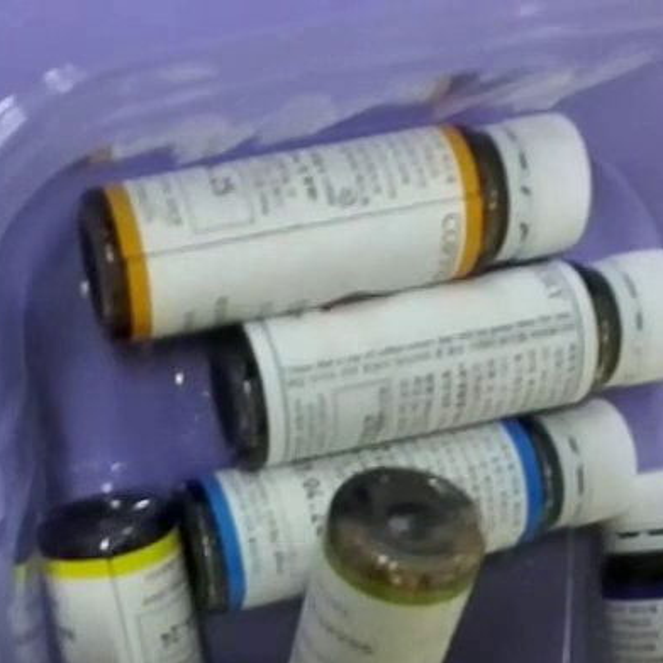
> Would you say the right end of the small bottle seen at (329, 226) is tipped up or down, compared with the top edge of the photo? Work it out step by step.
Ends: right (590, 175); left (85, 274)
Result: Up.
